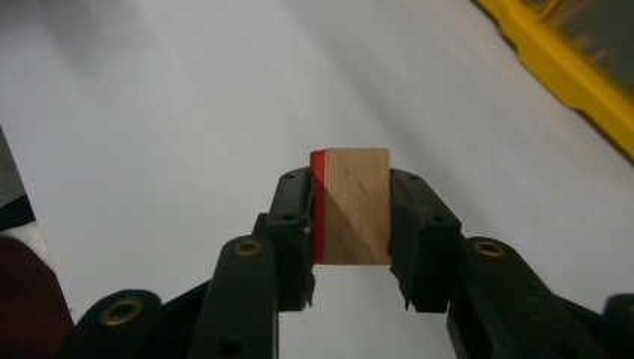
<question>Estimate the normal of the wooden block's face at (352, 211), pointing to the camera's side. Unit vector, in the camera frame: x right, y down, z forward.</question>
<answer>x=-0.10, y=-0.15, z=-0.98</answer>
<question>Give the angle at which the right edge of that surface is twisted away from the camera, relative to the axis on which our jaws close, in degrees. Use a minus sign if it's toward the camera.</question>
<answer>-6</answer>
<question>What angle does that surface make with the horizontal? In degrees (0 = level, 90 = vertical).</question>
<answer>8 degrees.</answer>
